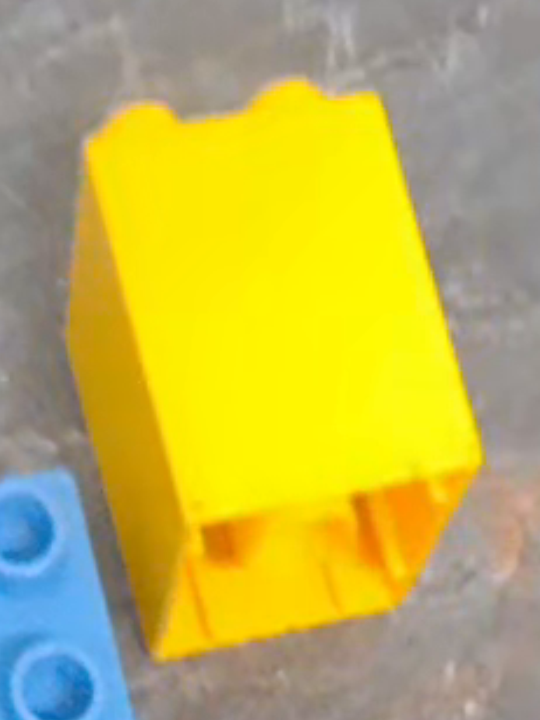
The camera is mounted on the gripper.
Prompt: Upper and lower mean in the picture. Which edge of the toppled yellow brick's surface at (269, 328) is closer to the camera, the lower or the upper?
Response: lower

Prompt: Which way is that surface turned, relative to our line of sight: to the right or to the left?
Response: right

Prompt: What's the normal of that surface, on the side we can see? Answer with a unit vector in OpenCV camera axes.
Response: x=0.17, y=-0.52, z=-0.84

